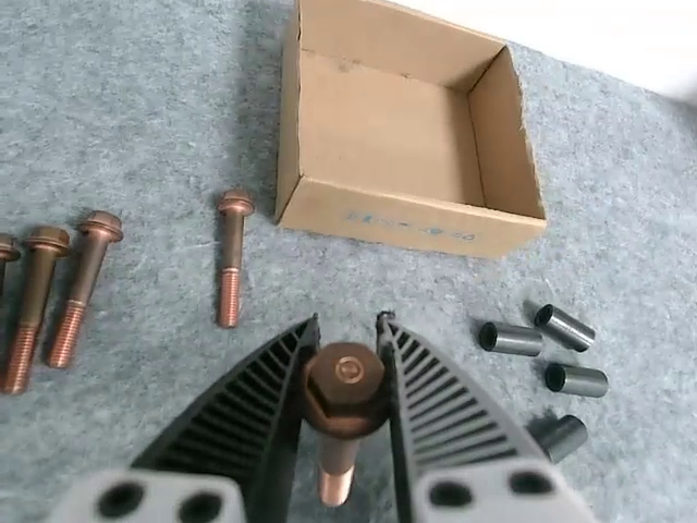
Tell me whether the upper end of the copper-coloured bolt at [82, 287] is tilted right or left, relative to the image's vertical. Right.
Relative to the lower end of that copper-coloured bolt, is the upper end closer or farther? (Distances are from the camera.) Farther.
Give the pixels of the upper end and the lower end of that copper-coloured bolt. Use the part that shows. [106, 212] and [56, 367]
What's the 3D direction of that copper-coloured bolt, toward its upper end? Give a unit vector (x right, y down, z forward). x=0.10, y=-0.92, z=0.38
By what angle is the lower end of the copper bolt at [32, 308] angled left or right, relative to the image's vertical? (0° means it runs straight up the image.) Left by 13°.
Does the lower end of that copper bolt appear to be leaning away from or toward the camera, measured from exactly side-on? Toward the camera.
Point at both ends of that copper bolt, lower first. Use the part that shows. [13, 394] and [51, 226]
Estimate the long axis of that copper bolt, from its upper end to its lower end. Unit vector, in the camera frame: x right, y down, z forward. x=-0.02, y=0.95, z=-0.32
